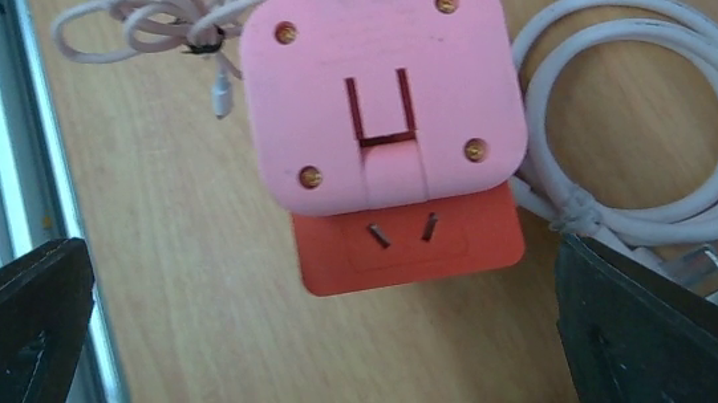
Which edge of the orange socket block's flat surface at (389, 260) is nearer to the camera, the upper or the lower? Upper
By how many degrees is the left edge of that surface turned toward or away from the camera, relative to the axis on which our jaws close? 5 degrees away
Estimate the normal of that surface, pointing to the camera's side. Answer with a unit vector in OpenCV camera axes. (-0.01, 0.18, -0.98)
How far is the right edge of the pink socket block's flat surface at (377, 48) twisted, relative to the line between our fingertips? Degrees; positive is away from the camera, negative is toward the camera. -6
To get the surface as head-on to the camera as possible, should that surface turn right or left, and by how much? 0 degrees
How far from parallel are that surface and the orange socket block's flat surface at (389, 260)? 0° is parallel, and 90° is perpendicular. 2 degrees
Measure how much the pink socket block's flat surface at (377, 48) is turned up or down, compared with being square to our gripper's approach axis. 30 degrees up
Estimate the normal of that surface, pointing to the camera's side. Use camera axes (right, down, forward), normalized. (-0.03, 0.15, -0.99)
